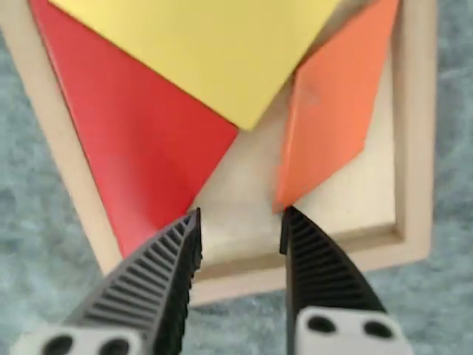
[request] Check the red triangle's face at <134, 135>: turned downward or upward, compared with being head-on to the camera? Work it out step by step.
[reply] Normal (right, down, forward): (0.06, 0.40, -0.91)
Result: down
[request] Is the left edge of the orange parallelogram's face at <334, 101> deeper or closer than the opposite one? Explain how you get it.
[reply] Normal (right, down, forward): (0.12, 0.45, -0.88)
Result: closer
